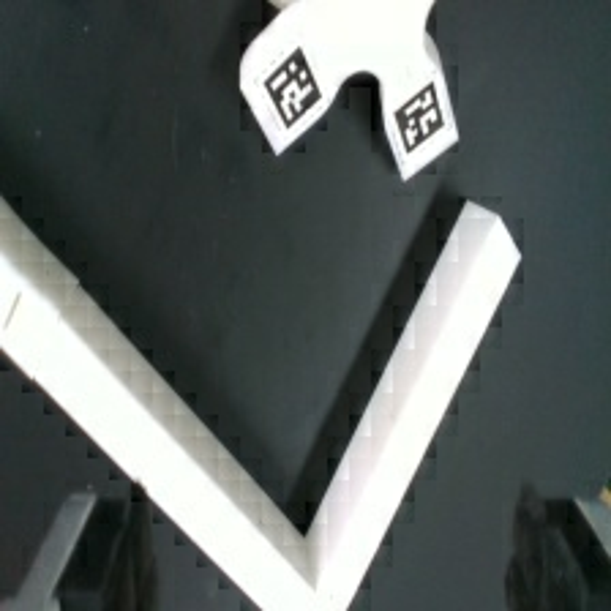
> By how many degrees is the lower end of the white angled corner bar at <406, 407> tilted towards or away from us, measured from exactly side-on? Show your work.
Ends: lower <317, 593>; upper <498, 217>
Axis, upper to lower (right, down, forward): [-0.63, 0.77, 0.09]
Result: 2 deg away.
